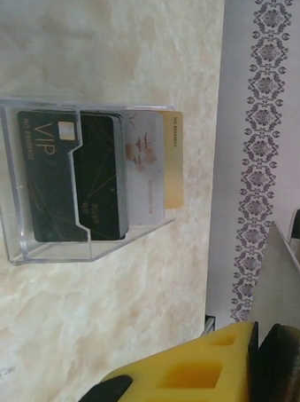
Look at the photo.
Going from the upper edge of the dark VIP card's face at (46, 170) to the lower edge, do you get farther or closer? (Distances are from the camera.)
farther
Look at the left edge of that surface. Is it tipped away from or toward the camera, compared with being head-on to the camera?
away
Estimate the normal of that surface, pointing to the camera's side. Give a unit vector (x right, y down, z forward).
(-0.25, 0.25, -0.94)
